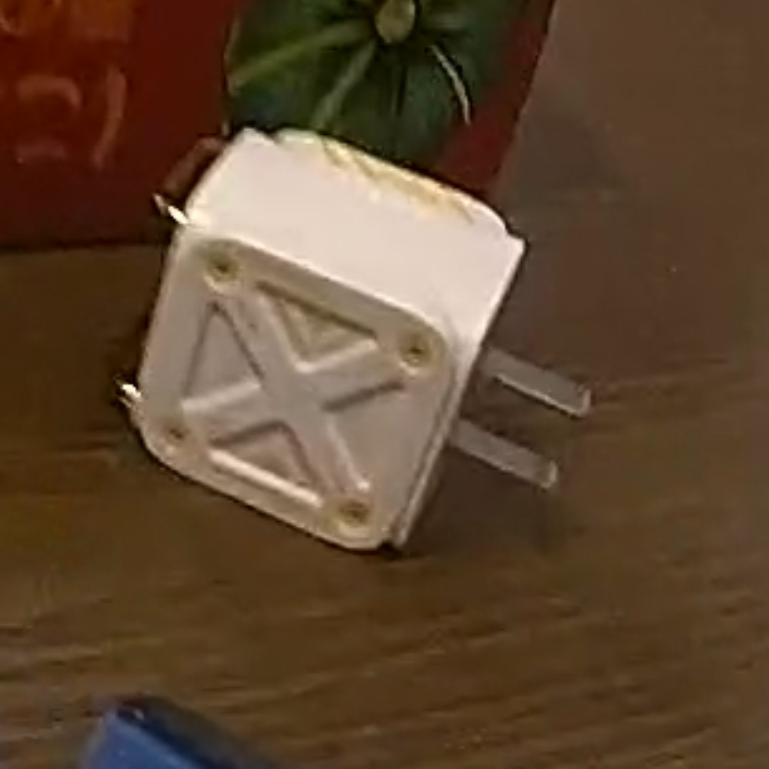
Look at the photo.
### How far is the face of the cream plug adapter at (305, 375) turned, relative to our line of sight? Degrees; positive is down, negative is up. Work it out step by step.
Normal (right, down, forward): (-0.27, 0.50, -0.82)
Result: 32

